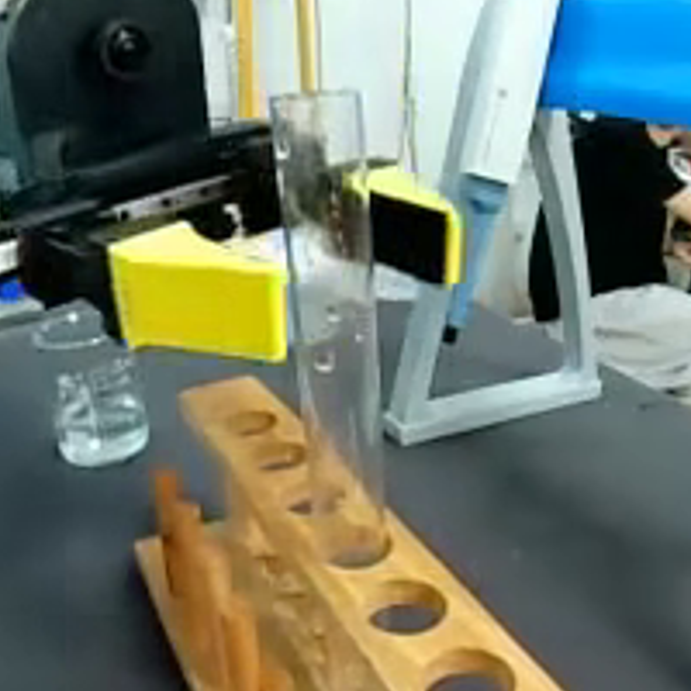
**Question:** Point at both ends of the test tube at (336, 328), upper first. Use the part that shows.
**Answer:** (313, 92) and (354, 565)

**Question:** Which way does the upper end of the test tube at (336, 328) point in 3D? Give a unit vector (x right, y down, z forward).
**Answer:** (-0.07, -0.93, -0.36)

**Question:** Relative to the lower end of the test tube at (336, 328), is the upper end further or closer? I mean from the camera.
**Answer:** closer

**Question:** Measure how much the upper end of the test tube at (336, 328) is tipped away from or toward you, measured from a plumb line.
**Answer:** 0°

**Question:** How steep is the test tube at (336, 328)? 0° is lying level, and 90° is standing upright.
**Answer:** 88°

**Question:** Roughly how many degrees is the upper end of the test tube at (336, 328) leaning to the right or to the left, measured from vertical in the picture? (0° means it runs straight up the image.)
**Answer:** to the left by 5°

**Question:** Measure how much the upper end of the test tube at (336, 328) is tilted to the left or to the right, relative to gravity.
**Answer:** to the left by 2°

